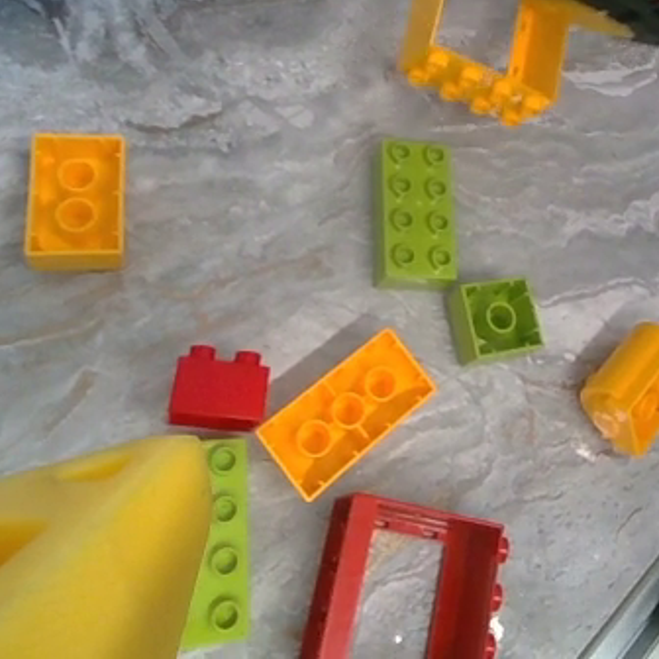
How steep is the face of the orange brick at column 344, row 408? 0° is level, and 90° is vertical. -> 2°
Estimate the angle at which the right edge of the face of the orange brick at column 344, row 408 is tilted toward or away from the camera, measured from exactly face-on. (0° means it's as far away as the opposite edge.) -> 14° away from the camera
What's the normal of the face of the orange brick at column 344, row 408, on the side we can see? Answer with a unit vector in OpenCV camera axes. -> (0.22, -0.19, -0.96)
